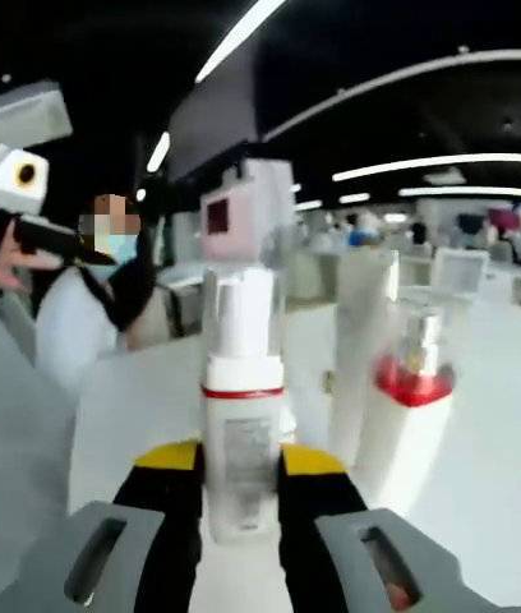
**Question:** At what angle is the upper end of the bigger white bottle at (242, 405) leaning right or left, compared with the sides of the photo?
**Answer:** right by 1°

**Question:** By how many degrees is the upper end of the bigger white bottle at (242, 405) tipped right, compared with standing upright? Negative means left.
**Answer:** 7

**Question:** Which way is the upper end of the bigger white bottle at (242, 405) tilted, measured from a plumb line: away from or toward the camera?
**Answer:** away

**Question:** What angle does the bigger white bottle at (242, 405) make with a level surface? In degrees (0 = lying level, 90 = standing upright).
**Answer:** 78°

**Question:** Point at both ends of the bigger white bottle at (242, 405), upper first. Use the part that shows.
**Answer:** (243, 264) and (240, 544)

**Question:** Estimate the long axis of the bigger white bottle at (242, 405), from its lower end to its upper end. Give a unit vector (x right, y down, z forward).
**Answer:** x=0.02, y=-1.00, z=-0.04

